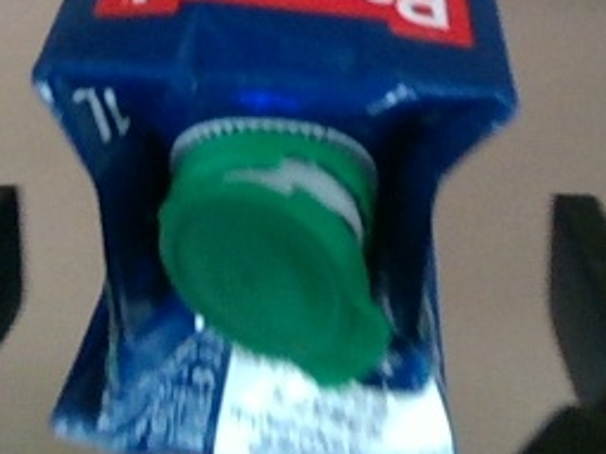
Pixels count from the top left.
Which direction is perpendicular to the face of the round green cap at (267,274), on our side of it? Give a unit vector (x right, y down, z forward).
(-0.24, 0.65, -0.72)
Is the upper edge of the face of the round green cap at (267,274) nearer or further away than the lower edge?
nearer
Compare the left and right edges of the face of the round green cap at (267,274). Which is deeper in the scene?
the left edge
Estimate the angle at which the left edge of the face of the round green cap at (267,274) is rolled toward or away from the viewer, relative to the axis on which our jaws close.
12 degrees away from the viewer
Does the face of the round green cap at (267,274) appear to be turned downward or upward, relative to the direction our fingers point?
downward
